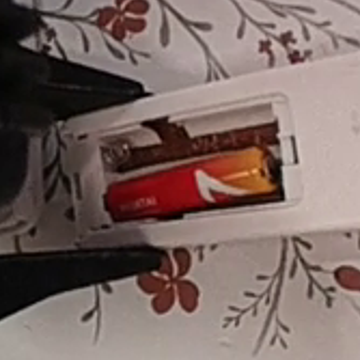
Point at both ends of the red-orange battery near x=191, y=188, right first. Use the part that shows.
x=277, y=170 and x=106, y=207
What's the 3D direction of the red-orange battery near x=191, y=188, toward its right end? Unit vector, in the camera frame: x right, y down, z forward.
x=0.86, y=-0.21, z=-0.46
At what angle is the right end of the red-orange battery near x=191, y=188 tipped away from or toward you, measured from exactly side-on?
toward by 27°
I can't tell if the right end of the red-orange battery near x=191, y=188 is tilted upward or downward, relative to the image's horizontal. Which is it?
up
